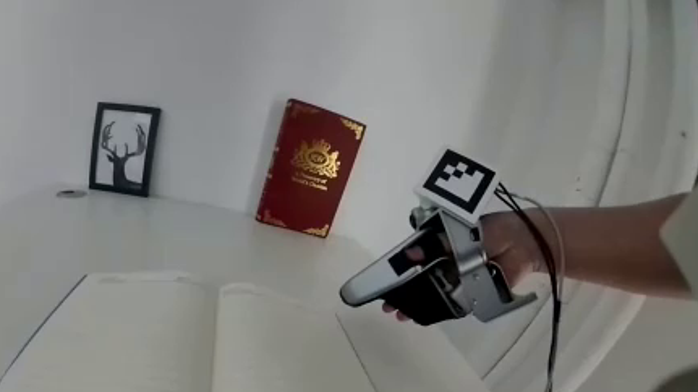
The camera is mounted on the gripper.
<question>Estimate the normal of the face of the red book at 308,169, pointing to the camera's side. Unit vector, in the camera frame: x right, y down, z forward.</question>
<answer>(0.34, 0.18, -0.92)</answer>
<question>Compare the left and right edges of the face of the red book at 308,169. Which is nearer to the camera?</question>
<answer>left</answer>
